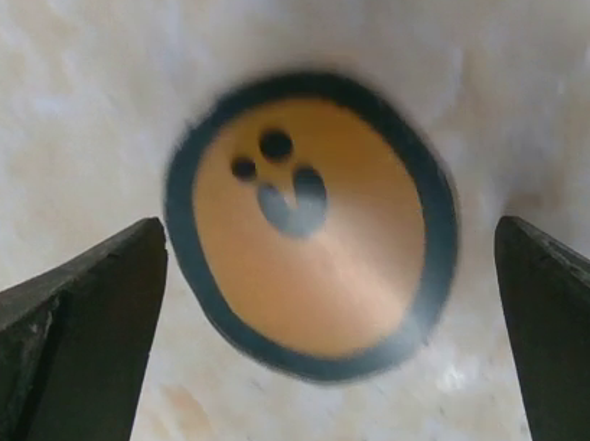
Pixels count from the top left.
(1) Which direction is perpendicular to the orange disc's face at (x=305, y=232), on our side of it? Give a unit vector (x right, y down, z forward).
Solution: [-0.38, 0.42, -0.83]
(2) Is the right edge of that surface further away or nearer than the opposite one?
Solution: Nearer
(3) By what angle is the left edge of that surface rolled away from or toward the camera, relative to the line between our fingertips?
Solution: 18 degrees away
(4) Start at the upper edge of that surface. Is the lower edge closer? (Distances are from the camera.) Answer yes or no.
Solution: No
